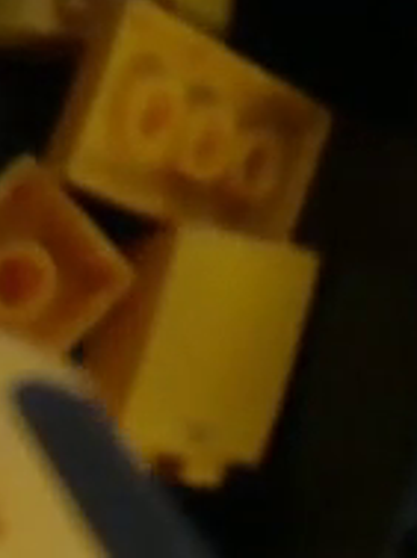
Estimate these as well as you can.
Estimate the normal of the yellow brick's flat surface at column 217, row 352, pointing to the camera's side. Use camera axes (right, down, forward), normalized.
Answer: (0.40, -0.02, -0.91)
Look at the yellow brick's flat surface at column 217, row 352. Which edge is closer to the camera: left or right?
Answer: Left
